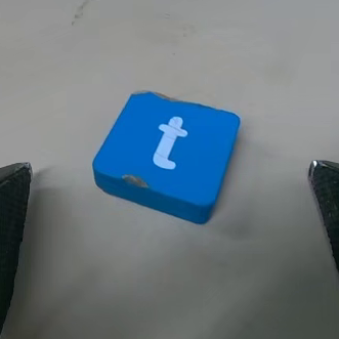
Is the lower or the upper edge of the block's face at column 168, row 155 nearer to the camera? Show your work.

Normal (right, down, forward): x=0.06, y=-0.58, z=-0.81
Result: lower

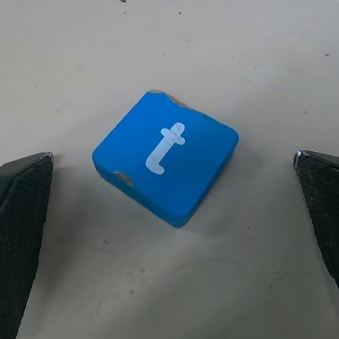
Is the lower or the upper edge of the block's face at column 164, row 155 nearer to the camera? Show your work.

Normal (right, down, forward): x=0.05, y=-0.45, z=-0.89
Result: lower

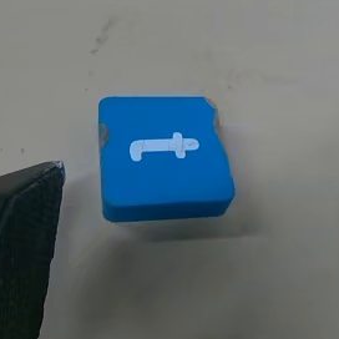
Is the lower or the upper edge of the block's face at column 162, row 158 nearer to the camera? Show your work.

Normal (right, down, forward): x=0.12, y=-0.56, z=-0.82
Result: lower

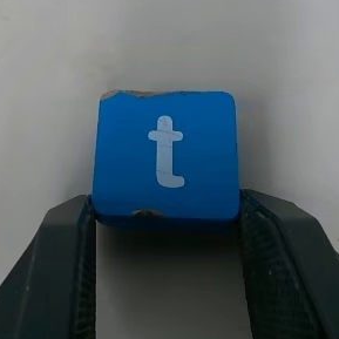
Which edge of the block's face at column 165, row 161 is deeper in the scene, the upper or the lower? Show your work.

Normal (right, down, forward): x=0.01, y=-0.35, z=-0.94
Result: upper

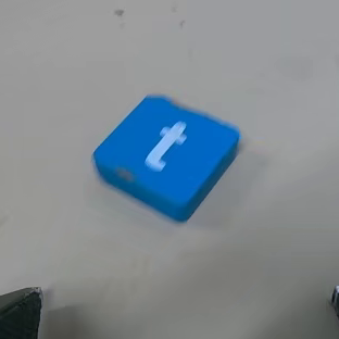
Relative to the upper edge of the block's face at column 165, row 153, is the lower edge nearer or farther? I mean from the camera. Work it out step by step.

Normal (right, down, forward): x=0.01, y=-0.63, z=-0.78
Result: nearer

